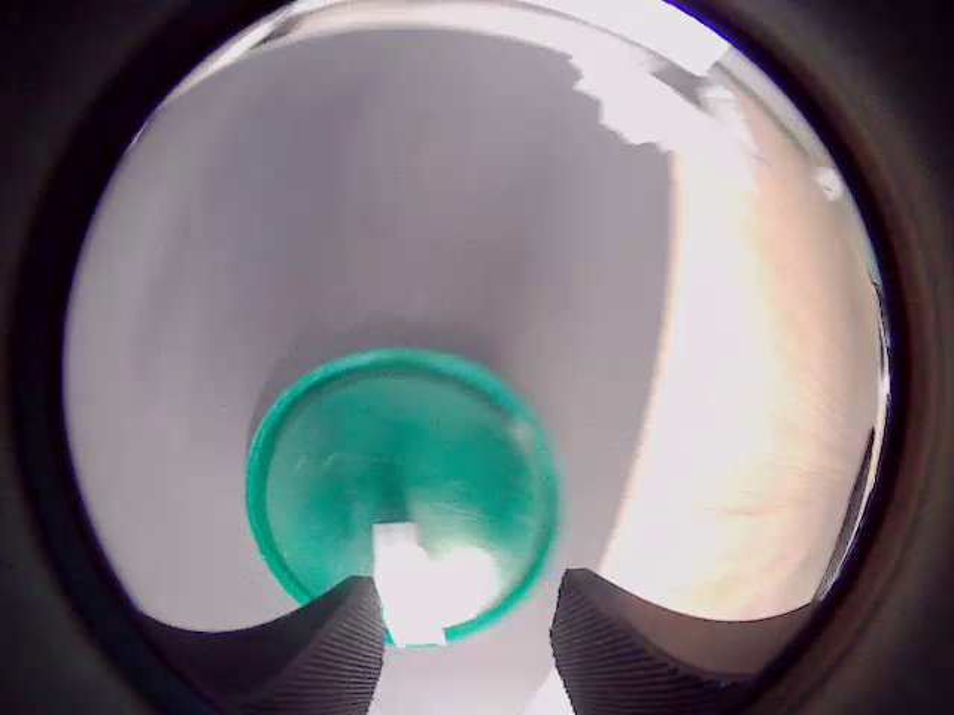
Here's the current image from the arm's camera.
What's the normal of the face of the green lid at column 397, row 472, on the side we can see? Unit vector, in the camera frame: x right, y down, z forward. x=0.14, y=-0.02, z=-0.99
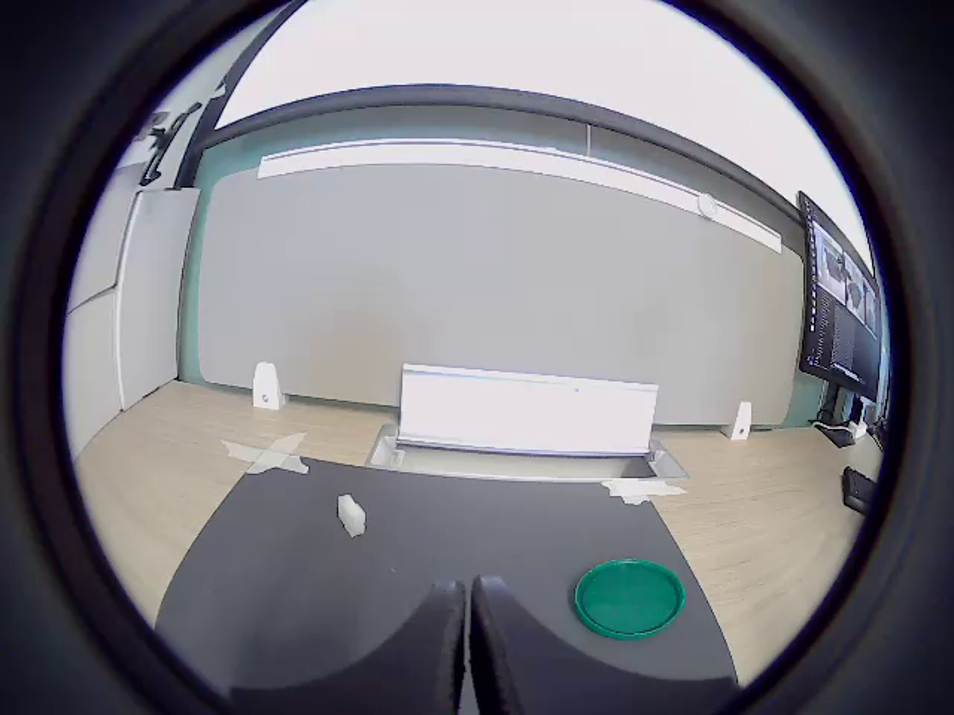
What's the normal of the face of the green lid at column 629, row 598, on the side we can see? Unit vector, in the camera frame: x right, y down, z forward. x=0.07, y=-0.96, z=-0.28
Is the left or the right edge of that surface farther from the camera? Right.
